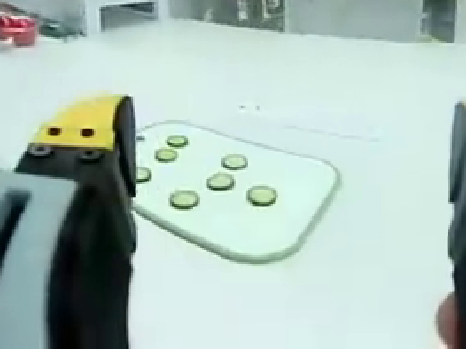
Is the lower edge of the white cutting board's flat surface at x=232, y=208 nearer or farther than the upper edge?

Nearer.

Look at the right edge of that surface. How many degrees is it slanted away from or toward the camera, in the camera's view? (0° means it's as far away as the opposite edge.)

Toward by 4 degrees.

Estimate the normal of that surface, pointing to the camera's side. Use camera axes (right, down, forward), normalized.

[-0.03, -0.82, -0.58]

